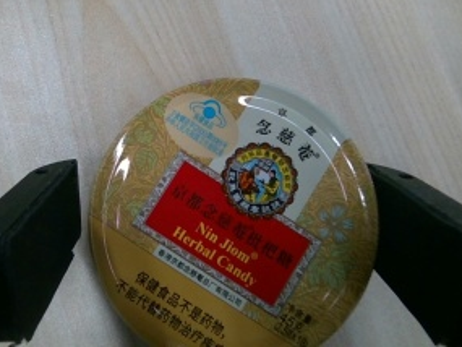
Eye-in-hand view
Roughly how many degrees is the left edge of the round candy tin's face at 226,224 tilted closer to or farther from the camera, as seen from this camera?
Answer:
closer to the camera by 6 deg
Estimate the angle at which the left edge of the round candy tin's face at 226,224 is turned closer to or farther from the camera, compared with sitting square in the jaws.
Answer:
farther from the camera by 1 deg
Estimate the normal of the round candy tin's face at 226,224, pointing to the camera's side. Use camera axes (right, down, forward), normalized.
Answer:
x=0.13, y=-0.01, z=-0.99
